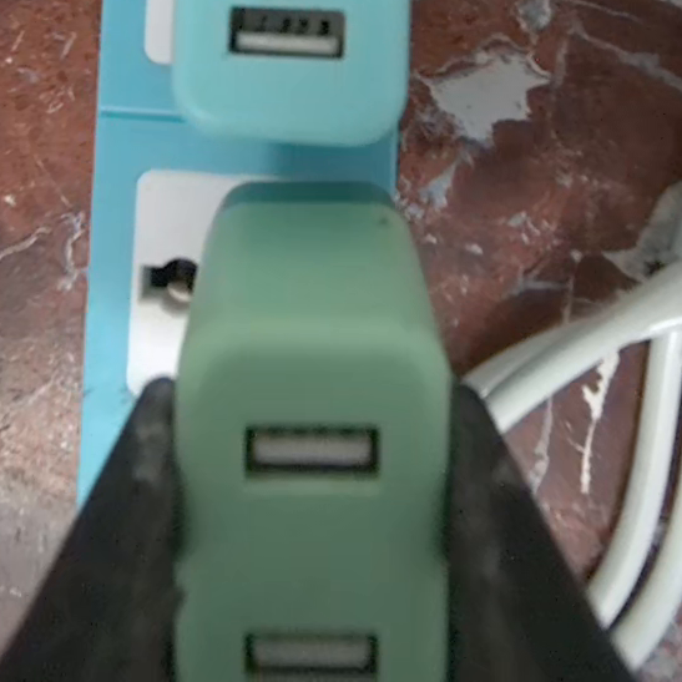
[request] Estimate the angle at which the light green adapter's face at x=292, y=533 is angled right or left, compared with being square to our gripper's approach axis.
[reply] left by 1 deg
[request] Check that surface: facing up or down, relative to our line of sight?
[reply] down
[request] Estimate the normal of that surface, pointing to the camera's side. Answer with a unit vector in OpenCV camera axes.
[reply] [0.04, 0.37, -0.93]
